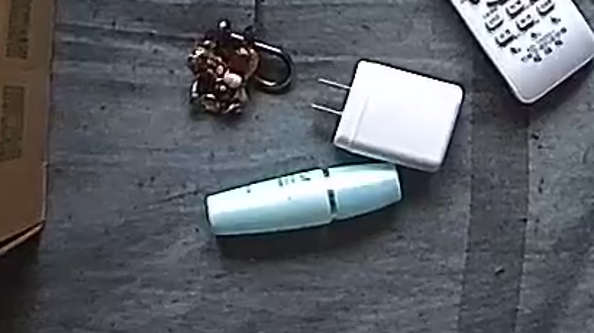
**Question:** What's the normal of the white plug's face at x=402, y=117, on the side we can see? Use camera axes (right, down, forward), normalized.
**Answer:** (-0.03, 0.02, -1.00)

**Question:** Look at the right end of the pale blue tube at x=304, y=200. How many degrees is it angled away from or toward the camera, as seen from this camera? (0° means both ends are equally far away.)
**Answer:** 0 degrees

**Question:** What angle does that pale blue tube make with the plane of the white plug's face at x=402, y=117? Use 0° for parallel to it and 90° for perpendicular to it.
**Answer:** 2 degrees

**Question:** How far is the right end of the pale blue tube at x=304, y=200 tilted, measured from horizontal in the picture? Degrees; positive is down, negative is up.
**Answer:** -10

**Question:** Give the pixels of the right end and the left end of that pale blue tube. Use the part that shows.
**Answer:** x=400, y=181 and x=207, y=216

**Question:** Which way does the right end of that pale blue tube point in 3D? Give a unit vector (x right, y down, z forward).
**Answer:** (0.98, -0.18, 0.00)

